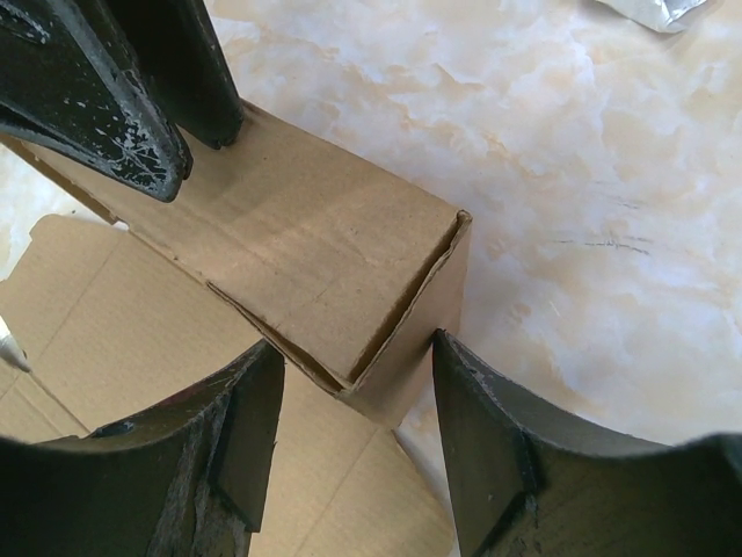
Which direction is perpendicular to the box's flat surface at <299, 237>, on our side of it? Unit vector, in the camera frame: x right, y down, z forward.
[-0.19, -0.33, -0.93]
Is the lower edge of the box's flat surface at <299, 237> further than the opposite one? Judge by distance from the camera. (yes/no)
no
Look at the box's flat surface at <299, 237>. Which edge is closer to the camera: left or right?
the right edge
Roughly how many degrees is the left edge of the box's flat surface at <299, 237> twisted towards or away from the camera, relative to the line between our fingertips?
12° away from the camera
